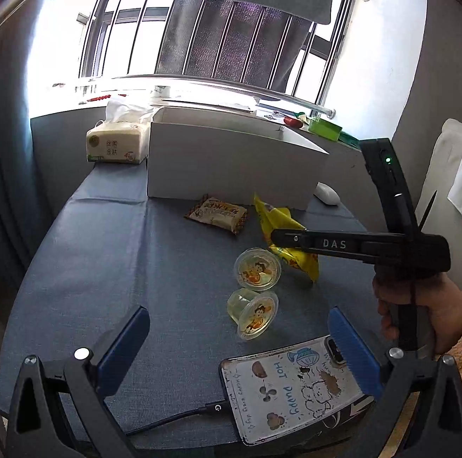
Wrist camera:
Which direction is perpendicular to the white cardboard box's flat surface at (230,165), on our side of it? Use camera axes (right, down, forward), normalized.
x=0.15, y=0.62, z=-0.77
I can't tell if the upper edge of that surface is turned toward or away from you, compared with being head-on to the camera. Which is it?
toward
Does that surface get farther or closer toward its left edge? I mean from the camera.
closer
